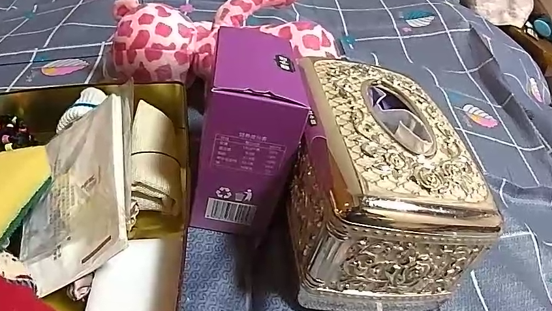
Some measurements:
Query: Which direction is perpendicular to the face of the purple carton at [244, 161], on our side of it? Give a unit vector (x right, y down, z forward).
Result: (0.05, 0.61, -0.79)
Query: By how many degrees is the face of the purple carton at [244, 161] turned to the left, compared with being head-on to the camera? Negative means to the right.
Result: 0
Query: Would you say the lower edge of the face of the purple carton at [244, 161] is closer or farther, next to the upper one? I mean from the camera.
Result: Farther
